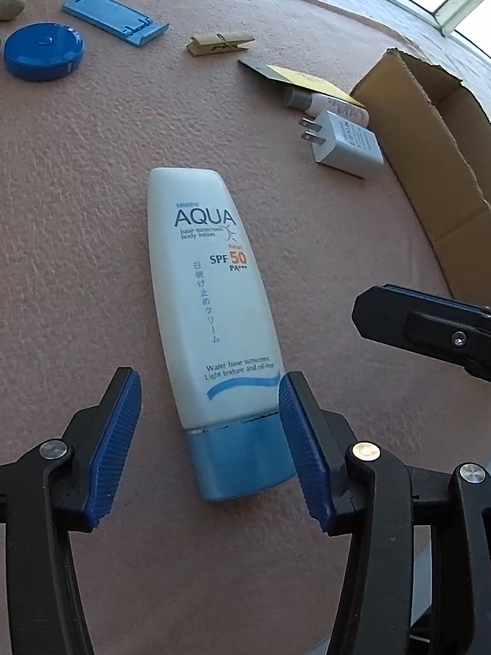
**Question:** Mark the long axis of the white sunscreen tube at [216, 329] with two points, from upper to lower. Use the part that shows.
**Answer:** [185, 162] and [248, 495]

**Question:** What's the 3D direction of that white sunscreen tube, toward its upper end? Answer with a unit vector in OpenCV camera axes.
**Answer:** (-0.20, -0.96, 0.17)

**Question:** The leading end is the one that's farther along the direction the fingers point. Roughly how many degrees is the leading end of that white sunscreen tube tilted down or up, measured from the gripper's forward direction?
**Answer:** Up by 56°.

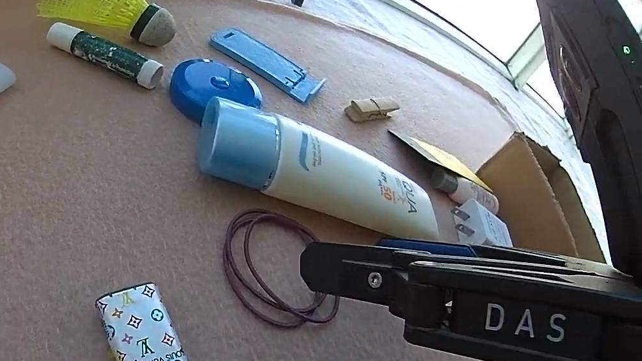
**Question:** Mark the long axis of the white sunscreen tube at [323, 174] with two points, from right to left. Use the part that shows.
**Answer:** [442, 229] and [198, 132]

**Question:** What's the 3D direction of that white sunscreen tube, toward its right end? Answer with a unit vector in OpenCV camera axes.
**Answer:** (0.83, 0.29, 0.48)

